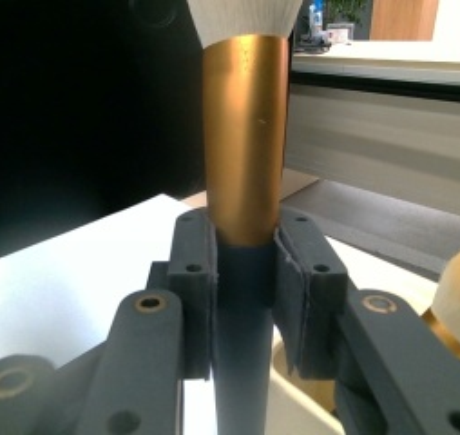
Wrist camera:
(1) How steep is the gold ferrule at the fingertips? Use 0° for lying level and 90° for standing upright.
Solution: 78 degrees.
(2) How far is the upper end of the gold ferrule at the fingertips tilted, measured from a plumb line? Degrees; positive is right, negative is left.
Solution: 3
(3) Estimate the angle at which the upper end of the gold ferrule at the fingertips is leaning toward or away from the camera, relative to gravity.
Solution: Away from the camera by 11 degrees.
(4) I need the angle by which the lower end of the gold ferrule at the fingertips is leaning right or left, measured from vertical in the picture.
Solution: Left by 1 degree.
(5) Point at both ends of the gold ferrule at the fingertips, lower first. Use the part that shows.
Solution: (244, 245) and (247, 35)
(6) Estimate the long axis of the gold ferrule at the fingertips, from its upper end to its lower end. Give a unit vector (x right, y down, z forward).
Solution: (0.00, 0.96, 0.29)
